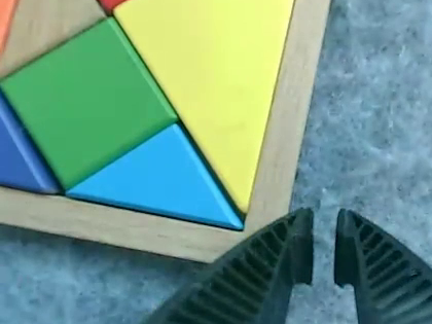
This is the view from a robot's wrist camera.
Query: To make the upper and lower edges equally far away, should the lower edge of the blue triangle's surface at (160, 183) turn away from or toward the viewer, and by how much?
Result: Turn it away from the viewer by 2°.
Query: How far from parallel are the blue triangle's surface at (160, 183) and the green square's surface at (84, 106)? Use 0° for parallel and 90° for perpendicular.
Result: 0°.
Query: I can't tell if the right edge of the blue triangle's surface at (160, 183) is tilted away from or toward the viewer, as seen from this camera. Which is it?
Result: Toward.
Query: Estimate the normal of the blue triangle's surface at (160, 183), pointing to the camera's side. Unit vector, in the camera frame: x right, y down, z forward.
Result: x=-0.20, y=-0.08, z=-0.98
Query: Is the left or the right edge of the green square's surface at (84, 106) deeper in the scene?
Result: Left.
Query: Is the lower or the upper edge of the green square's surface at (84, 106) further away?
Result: Upper.
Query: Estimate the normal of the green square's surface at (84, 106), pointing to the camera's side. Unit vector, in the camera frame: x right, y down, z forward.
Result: x=-0.20, y=-0.07, z=-0.98
